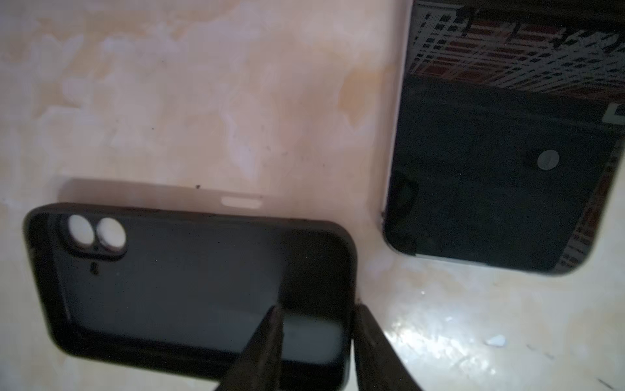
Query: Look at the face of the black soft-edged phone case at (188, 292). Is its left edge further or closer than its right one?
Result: further
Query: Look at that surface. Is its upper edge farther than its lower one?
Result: no
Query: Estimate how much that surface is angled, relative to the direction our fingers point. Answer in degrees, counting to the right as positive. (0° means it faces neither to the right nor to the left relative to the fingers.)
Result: -8
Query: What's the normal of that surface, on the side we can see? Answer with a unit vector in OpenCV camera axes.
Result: x=-0.14, y=0.20, z=-0.97
